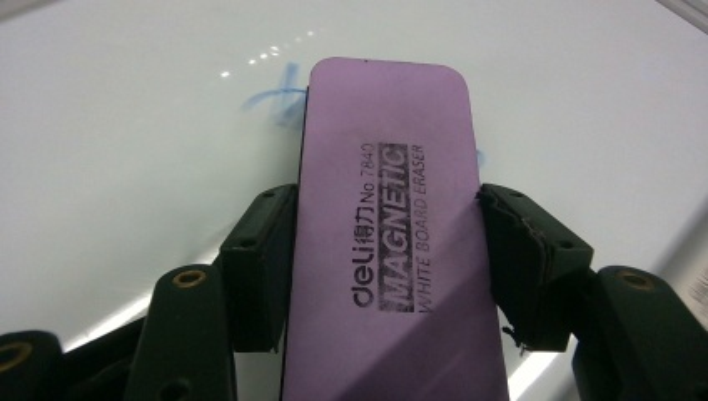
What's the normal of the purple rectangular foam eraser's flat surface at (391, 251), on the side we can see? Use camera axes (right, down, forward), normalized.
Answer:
x=0.07, y=-0.39, z=-0.92
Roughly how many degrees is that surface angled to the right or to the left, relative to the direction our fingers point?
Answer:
5 degrees right
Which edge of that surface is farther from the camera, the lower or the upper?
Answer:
upper
